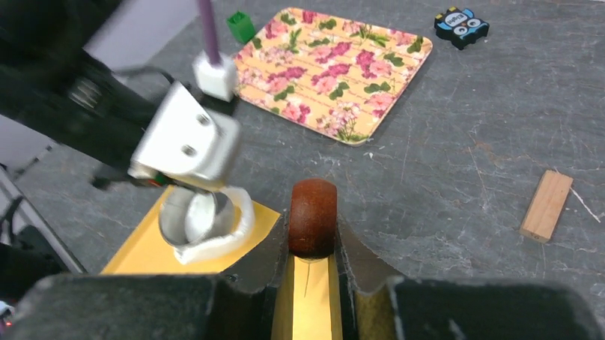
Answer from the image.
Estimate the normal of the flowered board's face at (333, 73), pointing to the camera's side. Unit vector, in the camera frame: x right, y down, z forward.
x=-0.26, y=-0.51, z=-0.82

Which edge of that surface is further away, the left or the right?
left

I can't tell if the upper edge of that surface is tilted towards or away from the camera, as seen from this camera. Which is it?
away

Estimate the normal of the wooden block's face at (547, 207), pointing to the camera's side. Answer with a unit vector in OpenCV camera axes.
x=-0.27, y=-0.51, z=-0.82

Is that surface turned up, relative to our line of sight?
yes

